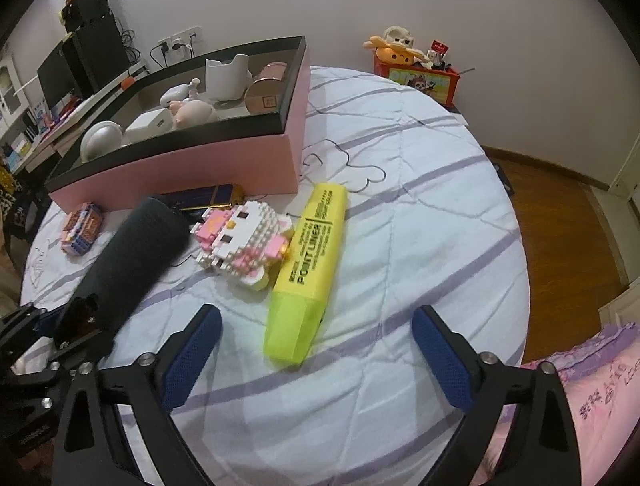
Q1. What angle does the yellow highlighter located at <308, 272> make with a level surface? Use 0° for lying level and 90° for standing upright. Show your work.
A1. Ends: lower <282, 361>; upper <333, 183>
Axis, upper to lower (right, down, forward): [-0.23, 0.82, -0.53]
Up: [-0.07, -0.53, -0.85]
Result: 2 degrees

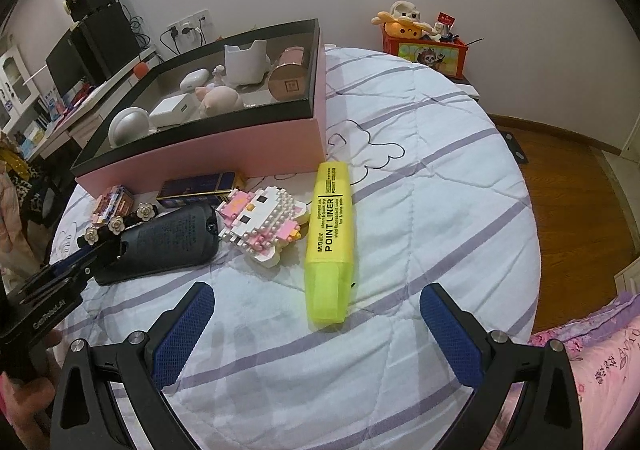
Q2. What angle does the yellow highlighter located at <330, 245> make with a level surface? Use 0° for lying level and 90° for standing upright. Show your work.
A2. Ends: upper <334, 161>; lower <324, 329>
Axis, lower to upper (right, down, forward): [0.07, -0.85, 0.52]
Up: [-0.15, -0.51, -0.85]
Result: 1 degree

